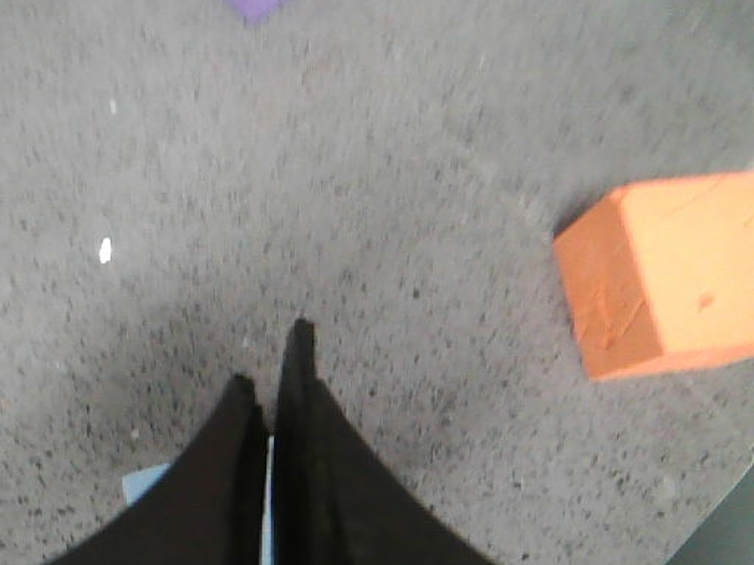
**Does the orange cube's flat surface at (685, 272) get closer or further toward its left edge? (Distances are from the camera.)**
closer

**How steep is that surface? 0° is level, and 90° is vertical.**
1°

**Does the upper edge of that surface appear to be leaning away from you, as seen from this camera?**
yes

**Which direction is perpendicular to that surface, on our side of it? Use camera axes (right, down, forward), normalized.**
(0.17, -0.27, -0.95)

